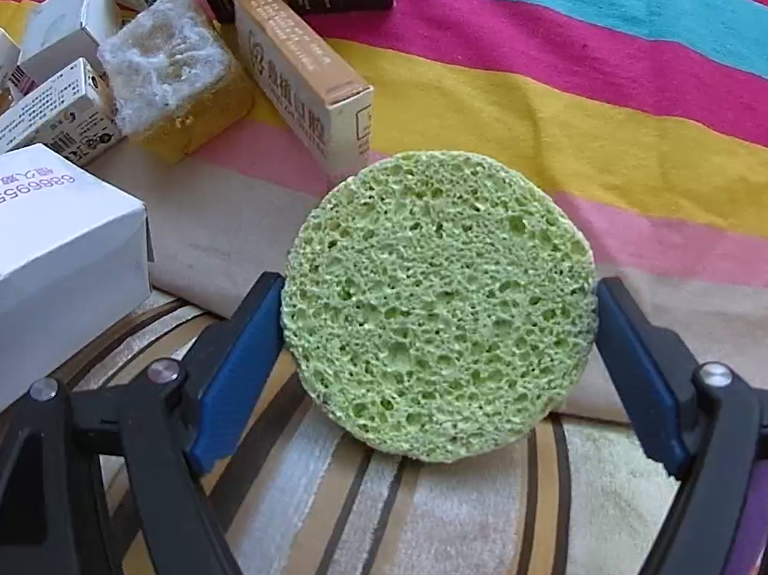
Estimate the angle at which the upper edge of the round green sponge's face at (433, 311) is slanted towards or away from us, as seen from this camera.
Away by 1 degree
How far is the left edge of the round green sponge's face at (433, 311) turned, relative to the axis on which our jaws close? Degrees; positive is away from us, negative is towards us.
0
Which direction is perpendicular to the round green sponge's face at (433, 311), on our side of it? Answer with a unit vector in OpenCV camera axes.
x=-0.11, y=-0.07, z=-0.99
